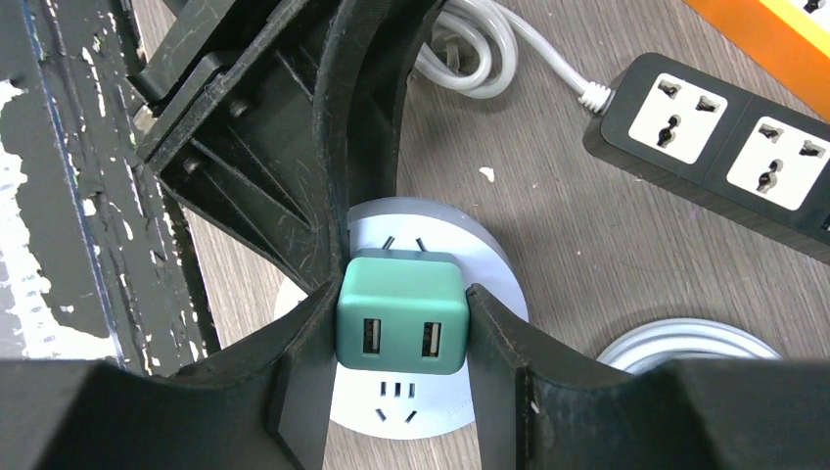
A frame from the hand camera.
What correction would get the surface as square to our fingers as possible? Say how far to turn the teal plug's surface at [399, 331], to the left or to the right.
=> Turn it right by 3°
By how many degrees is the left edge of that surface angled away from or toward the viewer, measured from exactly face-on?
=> Away by 4°
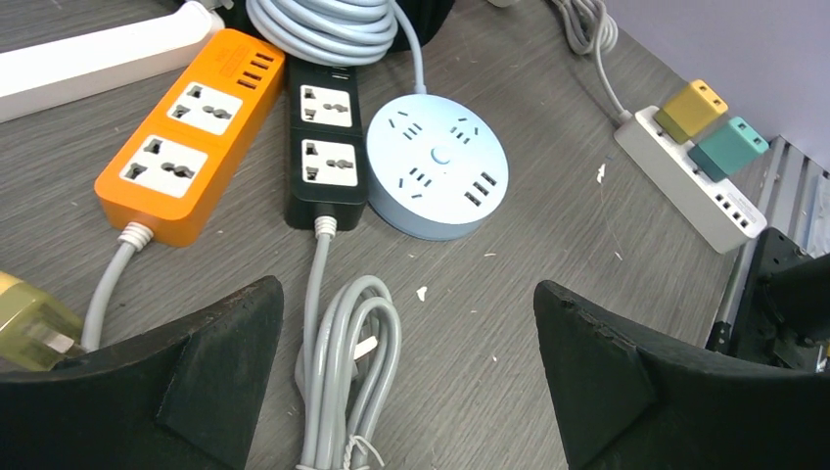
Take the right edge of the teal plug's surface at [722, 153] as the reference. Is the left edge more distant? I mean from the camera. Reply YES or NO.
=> YES
